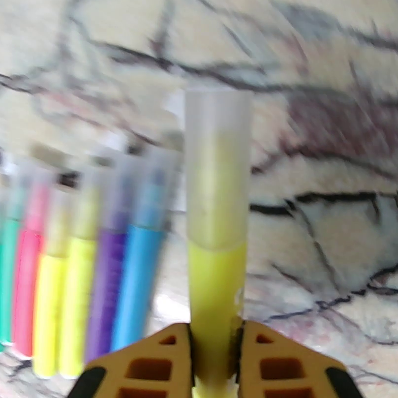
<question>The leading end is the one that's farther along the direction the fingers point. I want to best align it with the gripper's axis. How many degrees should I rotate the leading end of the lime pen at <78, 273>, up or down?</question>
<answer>Turn it 60 deg down</answer>
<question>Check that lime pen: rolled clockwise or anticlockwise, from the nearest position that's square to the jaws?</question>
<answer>Clockwise</answer>
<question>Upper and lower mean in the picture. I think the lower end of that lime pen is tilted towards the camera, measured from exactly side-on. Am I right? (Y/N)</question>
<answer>N</answer>
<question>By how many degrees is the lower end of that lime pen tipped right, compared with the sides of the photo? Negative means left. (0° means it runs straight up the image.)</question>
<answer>-6</answer>
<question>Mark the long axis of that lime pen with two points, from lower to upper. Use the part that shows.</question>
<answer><72, 378> and <95, 164></answer>
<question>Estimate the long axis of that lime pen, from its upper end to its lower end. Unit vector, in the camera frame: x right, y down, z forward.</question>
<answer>[-0.22, 0.97, 0.11]</answer>
